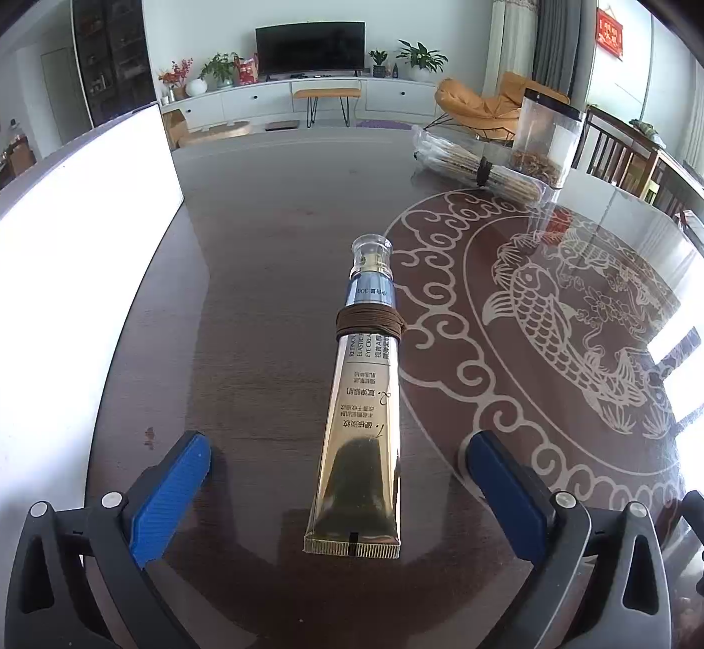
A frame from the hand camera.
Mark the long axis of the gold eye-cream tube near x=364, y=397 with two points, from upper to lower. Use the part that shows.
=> x=373, y=234 and x=350, y=558
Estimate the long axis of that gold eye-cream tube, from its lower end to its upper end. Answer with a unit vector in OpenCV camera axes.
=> (0.08, -0.83, 0.55)
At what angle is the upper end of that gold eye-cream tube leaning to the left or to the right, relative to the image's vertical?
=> Right by 4°.
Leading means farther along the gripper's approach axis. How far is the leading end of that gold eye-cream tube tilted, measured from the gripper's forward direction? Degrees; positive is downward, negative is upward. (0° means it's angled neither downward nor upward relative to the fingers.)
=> -46
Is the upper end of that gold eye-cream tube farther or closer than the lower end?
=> Farther.
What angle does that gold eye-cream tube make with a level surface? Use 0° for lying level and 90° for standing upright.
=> 6°.
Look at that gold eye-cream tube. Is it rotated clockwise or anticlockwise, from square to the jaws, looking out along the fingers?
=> Clockwise.
